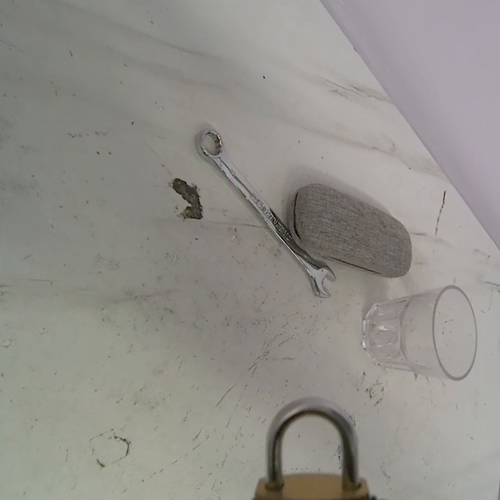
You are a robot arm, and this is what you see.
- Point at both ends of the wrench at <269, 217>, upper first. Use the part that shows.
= <199, 134> and <333, 292>
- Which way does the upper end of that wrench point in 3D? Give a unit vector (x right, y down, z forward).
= (-0.66, -0.68, -0.32)
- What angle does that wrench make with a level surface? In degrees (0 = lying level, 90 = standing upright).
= 0°.
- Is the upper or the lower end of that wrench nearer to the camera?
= Upper.
